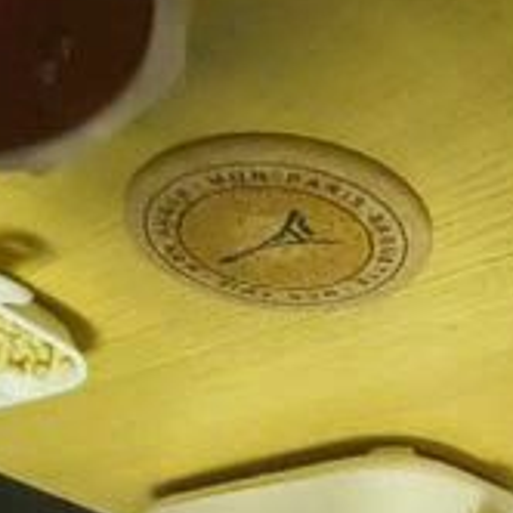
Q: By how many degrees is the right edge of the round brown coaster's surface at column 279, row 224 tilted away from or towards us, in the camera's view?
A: 10° towards us.
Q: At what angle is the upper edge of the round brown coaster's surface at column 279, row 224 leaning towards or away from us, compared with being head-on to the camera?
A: 53° towards us.
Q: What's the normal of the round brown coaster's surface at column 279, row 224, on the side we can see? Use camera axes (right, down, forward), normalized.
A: x=-0.12, y=0.82, z=-0.56
